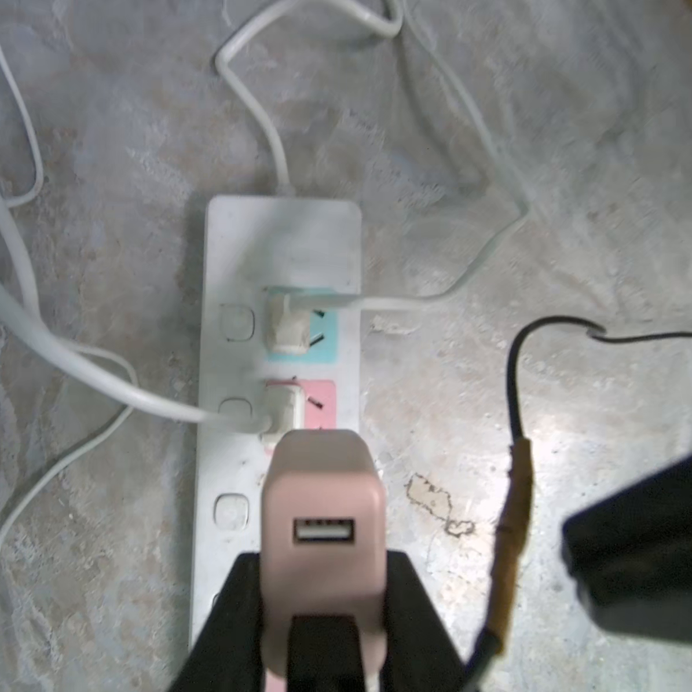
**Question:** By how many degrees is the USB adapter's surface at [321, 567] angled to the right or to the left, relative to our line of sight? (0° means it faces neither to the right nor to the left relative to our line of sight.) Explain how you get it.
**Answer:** Normal (right, down, forward): [0.07, 0.00, -1.00]
Result: 1 degree to the right.

